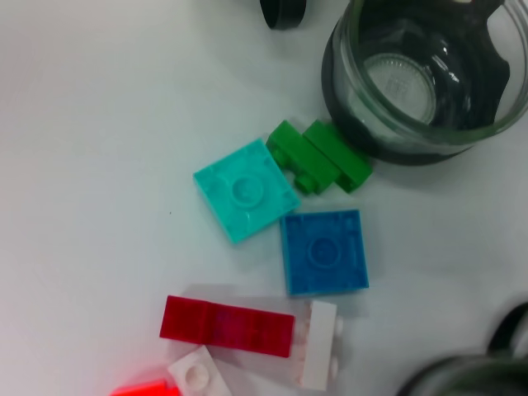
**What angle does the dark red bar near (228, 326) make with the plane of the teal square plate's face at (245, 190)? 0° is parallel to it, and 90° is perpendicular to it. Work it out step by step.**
Ends: left (163, 314); right (293, 339)
Axis, right to left (right, down, forward): (-0.97, -0.22, -0.09)
Other normal: (0.10, -0.17, -0.98)
Result: 2 degrees

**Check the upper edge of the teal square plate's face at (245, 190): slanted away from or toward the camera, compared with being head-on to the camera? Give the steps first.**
Normal (right, down, forward): (0.10, -0.17, -0.98)
Result: Away

